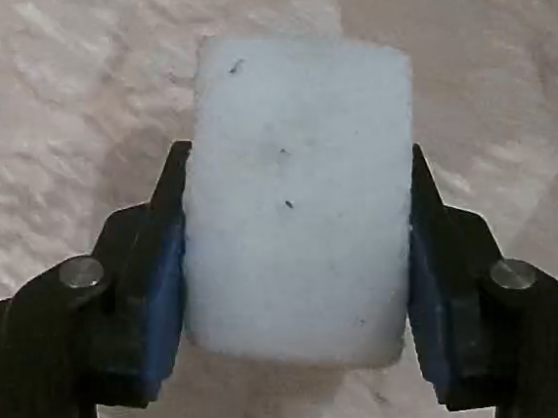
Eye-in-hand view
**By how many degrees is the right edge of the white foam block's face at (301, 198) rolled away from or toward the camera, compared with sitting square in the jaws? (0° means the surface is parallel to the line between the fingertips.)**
0 degrees

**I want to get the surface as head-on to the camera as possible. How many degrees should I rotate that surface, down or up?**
turn it down by 5 degrees

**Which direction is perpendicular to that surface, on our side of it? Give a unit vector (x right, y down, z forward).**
x=-0.01, y=-0.07, z=-1.00

